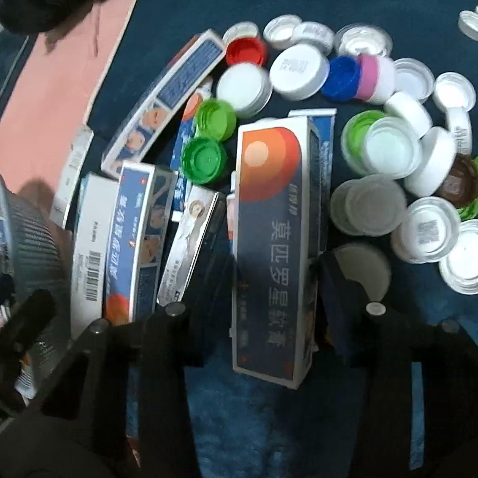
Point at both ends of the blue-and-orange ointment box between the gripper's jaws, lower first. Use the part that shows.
[273, 389] and [275, 115]

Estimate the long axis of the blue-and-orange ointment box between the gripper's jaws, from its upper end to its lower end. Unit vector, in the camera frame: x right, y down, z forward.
(-0.02, 1.00, -0.01)

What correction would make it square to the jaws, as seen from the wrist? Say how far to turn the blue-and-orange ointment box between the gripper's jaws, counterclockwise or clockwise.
0°

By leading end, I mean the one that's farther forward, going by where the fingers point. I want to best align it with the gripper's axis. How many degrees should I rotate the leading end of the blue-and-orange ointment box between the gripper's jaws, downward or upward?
turn it downward by 66°

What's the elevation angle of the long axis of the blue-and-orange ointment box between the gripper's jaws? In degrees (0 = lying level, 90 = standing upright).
0°

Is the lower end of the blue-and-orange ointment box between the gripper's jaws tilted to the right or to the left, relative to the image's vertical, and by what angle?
to the left by 1°

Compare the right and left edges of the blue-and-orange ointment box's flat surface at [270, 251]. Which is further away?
the left edge

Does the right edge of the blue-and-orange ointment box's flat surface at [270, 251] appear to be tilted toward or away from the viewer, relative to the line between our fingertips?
toward the viewer

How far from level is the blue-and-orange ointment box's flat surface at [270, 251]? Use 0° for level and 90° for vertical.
8°

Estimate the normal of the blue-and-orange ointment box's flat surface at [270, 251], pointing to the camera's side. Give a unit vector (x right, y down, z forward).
(-0.49, -0.02, -0.87)

